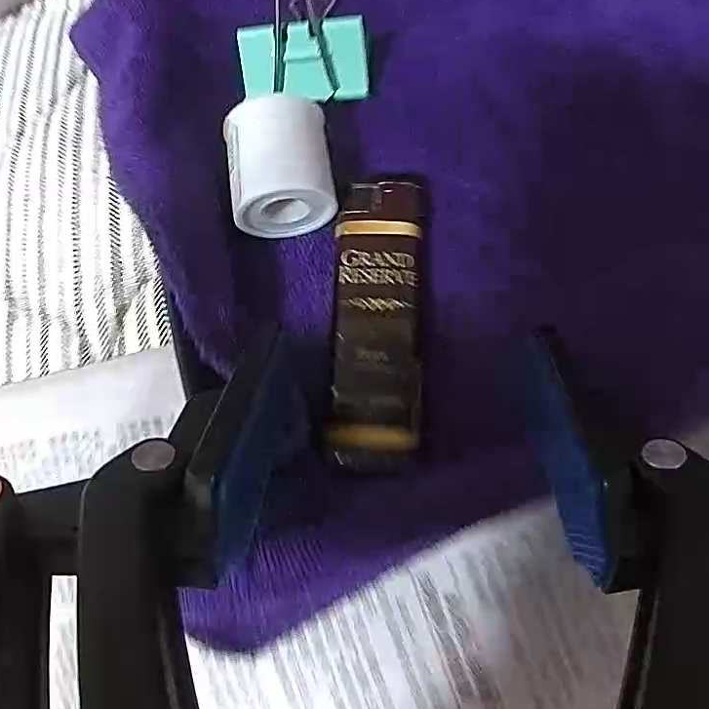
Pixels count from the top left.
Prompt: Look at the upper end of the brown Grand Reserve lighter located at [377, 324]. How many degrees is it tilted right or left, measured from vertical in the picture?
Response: 1° right.

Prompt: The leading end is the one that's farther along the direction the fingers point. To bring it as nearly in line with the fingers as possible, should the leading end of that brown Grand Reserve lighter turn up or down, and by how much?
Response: Turn it 44° down.

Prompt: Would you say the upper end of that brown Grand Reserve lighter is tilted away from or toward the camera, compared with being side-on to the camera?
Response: Away from the camera.

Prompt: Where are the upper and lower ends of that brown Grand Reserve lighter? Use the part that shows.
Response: [379, 174] and [376, 472]

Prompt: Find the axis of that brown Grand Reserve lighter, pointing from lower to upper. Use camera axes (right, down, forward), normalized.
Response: [0.02, -0.97, 0.25]

